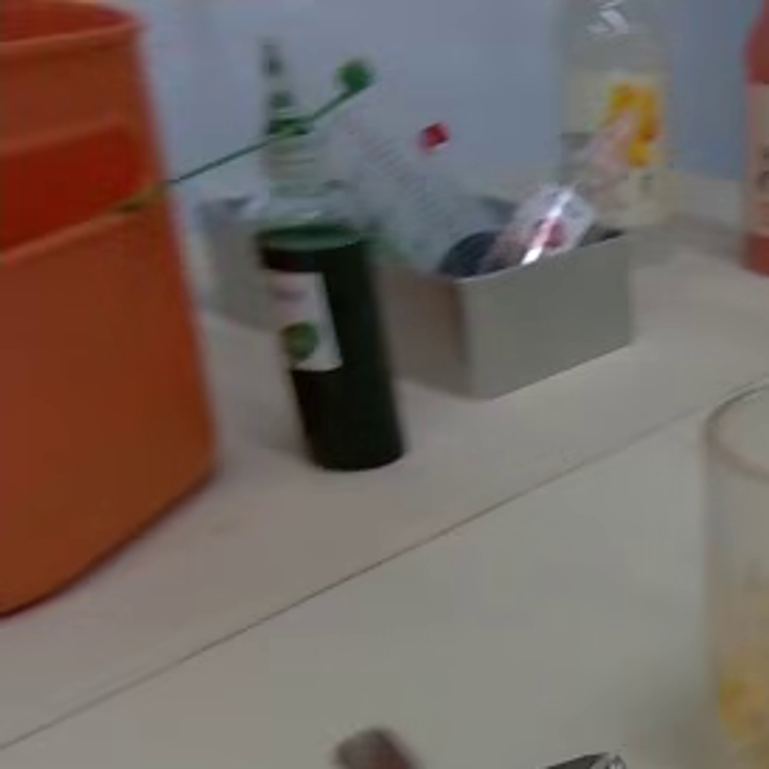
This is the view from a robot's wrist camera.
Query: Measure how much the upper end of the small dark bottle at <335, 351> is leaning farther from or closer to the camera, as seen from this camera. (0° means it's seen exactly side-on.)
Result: closer by 19°
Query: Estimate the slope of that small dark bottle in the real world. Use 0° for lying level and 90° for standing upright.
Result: 90°
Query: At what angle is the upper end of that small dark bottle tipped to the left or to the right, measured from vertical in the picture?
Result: left by 12°
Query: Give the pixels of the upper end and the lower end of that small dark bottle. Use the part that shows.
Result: <310, 224> and <360, 470>
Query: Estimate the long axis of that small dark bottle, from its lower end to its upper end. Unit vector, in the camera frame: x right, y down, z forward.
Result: [-0.12, -0.93, -0.36]
